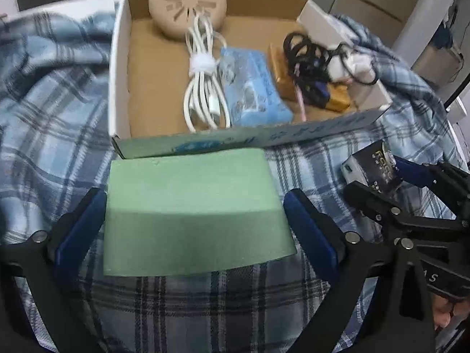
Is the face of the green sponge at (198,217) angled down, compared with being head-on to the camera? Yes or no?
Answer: no
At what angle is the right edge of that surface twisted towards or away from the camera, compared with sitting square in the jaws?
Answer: 1° away from the camera
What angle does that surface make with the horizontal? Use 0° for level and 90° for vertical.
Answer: 9°
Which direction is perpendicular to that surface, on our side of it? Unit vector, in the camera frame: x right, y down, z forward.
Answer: [0.17, -0.47, -0.87]
